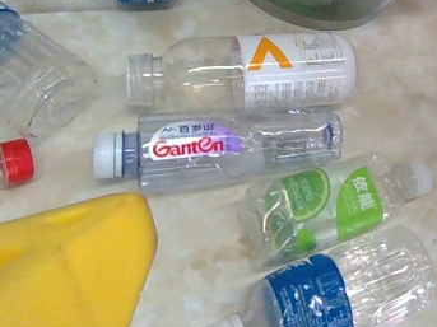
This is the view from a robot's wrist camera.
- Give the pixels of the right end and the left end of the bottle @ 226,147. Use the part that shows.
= 342,137 and 93,159
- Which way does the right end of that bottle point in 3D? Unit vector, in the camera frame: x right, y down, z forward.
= x=0.97, y=-0.07, z=0.22
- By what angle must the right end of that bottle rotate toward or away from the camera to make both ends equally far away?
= turn it 14 degrees toward the camera
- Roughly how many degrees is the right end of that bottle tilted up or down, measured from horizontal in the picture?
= 5 degrees up
